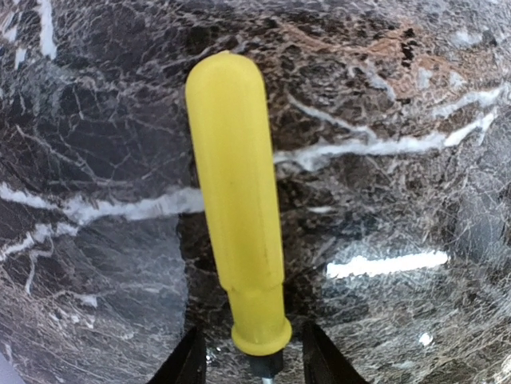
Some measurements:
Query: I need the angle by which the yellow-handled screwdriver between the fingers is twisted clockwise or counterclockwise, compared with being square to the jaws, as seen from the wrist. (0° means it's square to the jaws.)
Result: counterclockwise by 6 degrees
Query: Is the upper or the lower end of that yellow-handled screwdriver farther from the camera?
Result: the lower end
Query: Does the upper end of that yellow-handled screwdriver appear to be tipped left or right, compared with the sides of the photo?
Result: left
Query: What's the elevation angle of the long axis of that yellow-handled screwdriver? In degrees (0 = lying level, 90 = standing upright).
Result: 1 degree
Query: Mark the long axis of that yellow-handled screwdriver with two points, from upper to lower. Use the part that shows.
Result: (222, 52) and (269, 383)
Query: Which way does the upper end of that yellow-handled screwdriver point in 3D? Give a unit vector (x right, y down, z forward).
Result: (-0.11, -0.94, -0.32)
